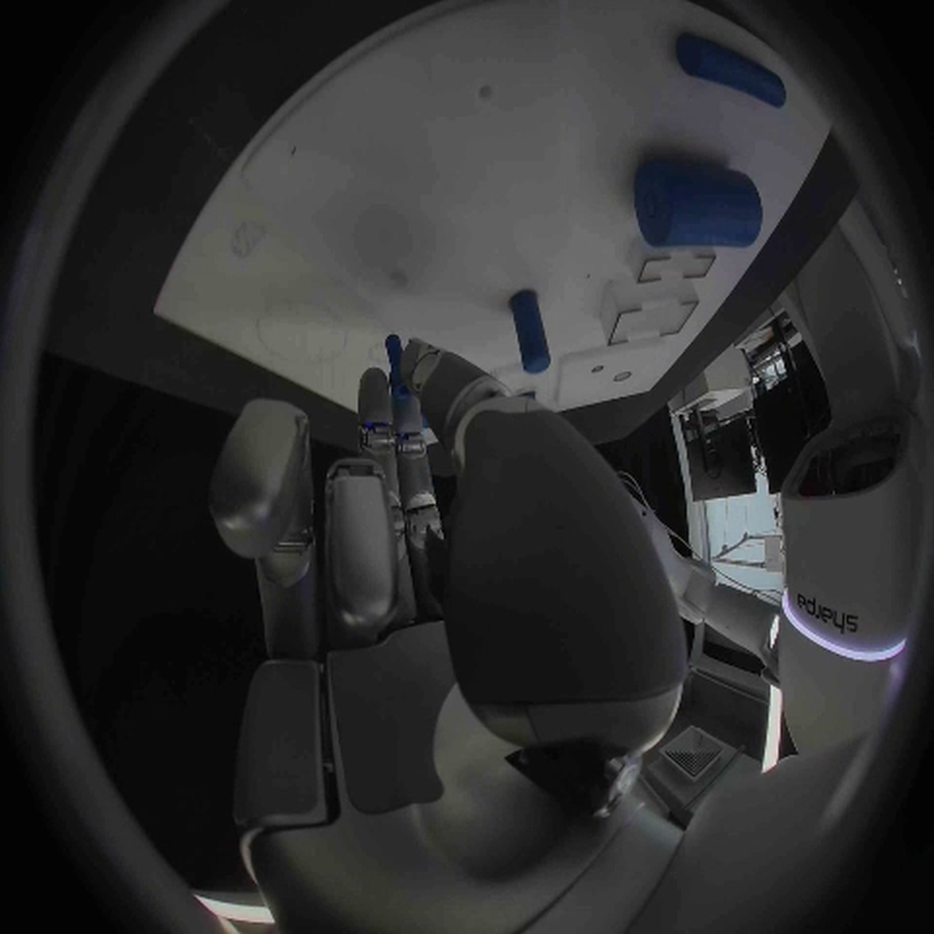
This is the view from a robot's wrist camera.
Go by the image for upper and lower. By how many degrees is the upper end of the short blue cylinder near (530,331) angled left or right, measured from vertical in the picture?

Left by 13 deg

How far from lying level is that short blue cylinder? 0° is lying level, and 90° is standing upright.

89 deg

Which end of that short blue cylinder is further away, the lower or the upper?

Upper

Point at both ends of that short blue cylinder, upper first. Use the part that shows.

(520,290) and (539,372)

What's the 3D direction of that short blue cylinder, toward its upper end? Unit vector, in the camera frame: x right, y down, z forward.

[-0.16, -0.98, 0.11]

